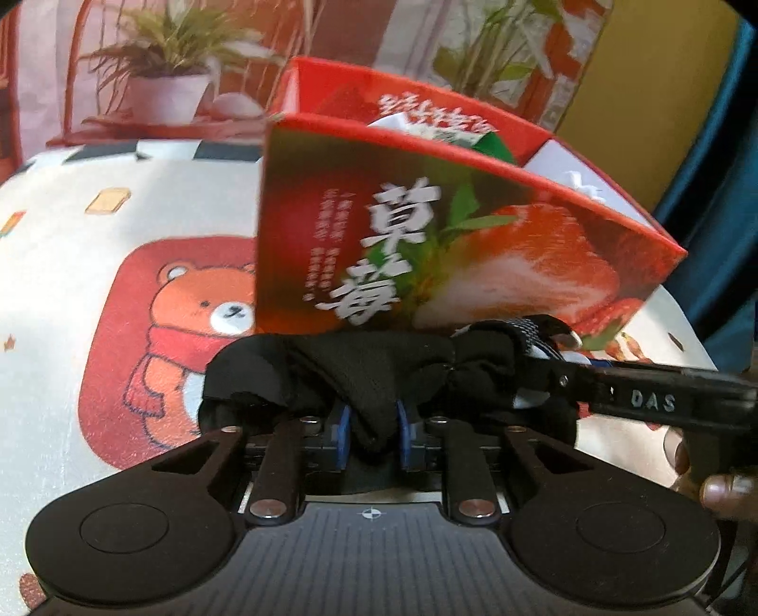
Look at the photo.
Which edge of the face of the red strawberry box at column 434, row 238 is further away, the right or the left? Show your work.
Normal (right, down, forward): [0.16, 0.72, -0.67]
Result: right
